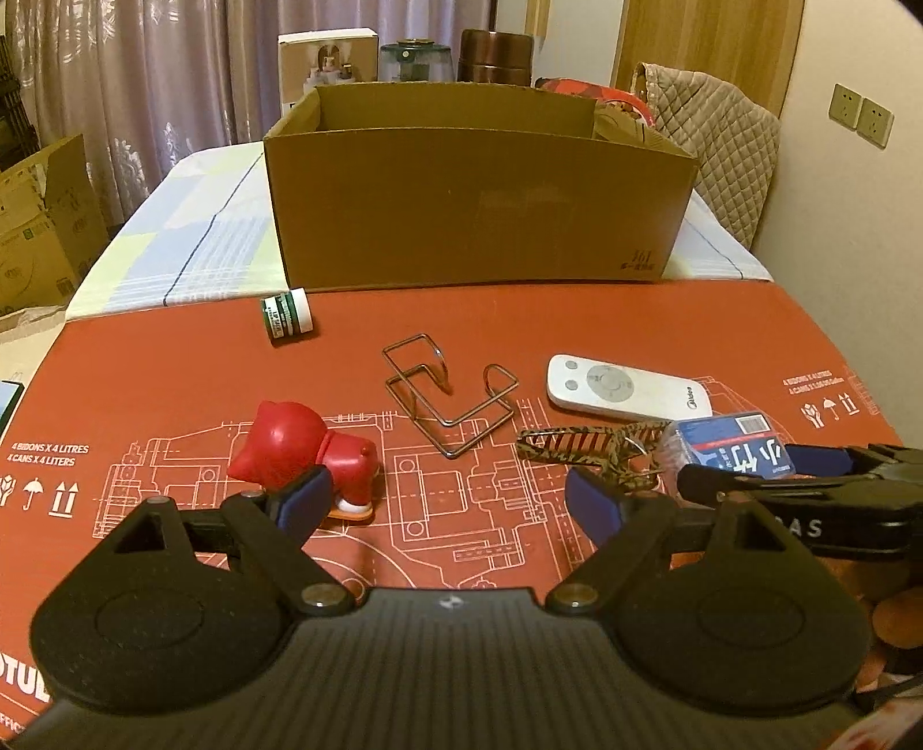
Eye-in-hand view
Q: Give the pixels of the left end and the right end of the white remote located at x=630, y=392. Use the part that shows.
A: x=546, y=379 and x=713, y=406
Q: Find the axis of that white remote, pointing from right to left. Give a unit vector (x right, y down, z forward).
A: (-0.99, -0.16, 0.06)
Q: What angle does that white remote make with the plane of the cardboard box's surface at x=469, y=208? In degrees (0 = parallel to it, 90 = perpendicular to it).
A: 18 deg
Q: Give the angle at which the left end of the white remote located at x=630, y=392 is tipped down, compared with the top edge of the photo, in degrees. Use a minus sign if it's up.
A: -9
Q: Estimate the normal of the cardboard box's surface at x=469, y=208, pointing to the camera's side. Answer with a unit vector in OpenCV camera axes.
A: (0.15, 0.75, -0.64)
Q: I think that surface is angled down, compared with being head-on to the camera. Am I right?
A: Yes
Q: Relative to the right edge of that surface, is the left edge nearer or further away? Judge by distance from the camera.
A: Nearer
